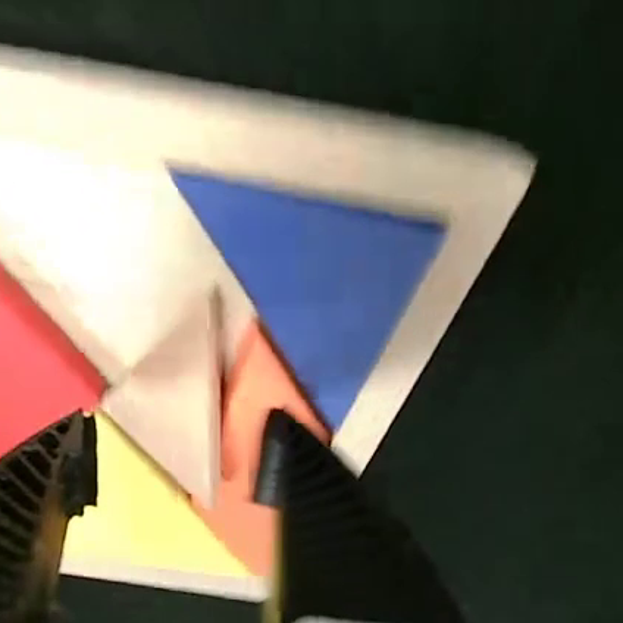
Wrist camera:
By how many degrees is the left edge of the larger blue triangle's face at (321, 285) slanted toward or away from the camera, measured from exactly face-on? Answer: 11 deg toward
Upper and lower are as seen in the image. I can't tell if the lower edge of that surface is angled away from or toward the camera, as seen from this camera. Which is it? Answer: Away
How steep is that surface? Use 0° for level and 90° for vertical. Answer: 2 deg
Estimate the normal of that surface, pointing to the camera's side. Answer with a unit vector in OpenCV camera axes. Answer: [0.16, 0.53, -0.84]
